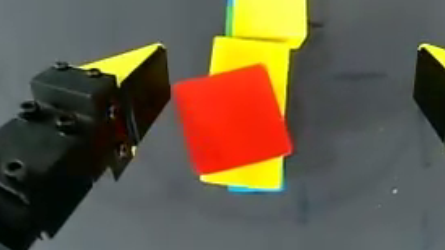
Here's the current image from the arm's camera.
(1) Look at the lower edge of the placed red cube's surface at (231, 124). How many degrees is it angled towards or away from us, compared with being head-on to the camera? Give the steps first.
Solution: Normal (right, down, forward): (-0.07, 0.00, -1.00)
Result: 0°
